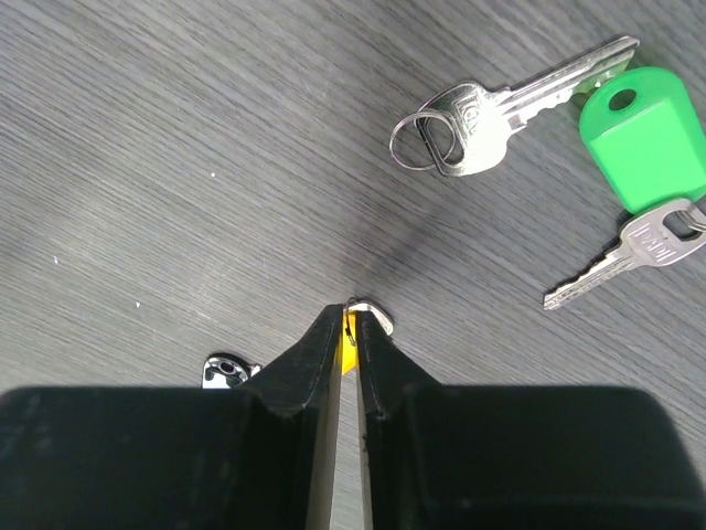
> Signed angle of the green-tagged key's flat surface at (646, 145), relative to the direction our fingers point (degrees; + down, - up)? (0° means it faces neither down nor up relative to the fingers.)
-4
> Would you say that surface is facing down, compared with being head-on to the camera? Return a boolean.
true
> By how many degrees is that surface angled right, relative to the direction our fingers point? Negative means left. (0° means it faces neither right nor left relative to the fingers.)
-5
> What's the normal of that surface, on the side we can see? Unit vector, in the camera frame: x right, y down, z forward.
(-0.09, 0.72, -0.69)
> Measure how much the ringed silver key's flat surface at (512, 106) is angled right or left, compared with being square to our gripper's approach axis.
7 deg left
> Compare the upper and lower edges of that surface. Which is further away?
lower
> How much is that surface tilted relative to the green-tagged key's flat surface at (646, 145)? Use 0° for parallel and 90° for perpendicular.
10 deg
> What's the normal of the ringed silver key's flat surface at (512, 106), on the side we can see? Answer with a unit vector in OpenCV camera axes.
(-0.13, 0.60, -0.79)
